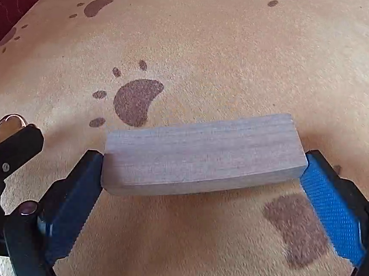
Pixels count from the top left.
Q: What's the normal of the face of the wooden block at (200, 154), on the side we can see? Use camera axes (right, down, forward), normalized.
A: (-0.12, -0.48, -0.87)
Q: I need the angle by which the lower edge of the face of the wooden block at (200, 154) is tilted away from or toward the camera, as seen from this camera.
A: 25 deg toward the camera.
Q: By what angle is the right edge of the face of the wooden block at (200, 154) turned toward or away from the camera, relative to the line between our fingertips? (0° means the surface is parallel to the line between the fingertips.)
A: 4 deg toward the camera.
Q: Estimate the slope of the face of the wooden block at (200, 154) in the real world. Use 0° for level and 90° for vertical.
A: 4 deg.
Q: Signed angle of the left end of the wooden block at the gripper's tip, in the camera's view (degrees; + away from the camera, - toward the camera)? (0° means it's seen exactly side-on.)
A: 1
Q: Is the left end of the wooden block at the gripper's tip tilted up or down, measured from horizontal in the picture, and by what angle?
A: 6 deg down.
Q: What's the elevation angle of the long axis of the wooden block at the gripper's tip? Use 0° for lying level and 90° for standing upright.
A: 4 deg.
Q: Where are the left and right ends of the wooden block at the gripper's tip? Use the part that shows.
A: (100, 165) and (304, 143)
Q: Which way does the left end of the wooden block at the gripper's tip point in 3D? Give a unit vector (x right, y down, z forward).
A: (-0.99, 0.10, 0.08)
